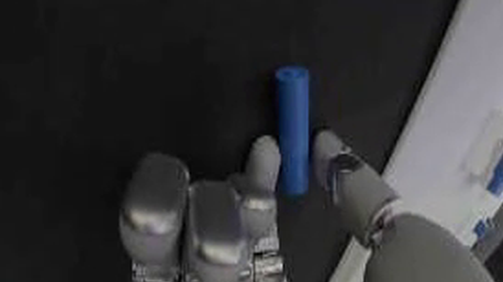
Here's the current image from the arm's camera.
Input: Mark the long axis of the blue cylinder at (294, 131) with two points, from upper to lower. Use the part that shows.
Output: (291, 66) and (296, 195)
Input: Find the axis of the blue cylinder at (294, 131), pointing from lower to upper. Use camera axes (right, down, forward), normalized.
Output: (-0.16, -0.76, -0.63)
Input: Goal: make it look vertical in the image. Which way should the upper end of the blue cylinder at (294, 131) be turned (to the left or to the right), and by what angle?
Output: turn it right by 2 degrees
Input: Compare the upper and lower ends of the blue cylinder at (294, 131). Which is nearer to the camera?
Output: upper
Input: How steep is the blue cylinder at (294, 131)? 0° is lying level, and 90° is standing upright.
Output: 5 degrees
